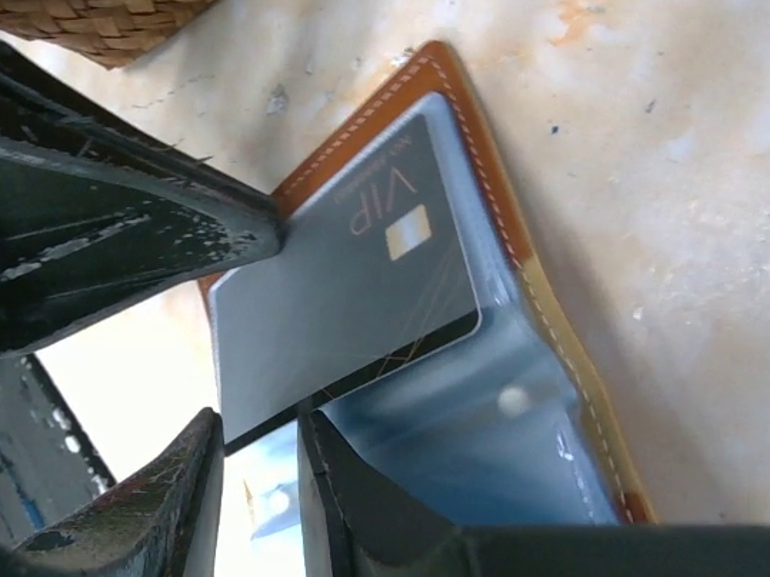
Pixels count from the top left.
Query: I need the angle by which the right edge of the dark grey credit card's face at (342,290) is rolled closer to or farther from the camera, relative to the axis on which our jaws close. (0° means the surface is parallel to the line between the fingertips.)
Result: 50° closer.
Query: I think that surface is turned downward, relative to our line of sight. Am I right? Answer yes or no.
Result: No.
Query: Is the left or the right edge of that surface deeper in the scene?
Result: Left.
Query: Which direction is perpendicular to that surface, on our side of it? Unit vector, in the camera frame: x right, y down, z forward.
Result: (-0.65, -0.26, -0.72)
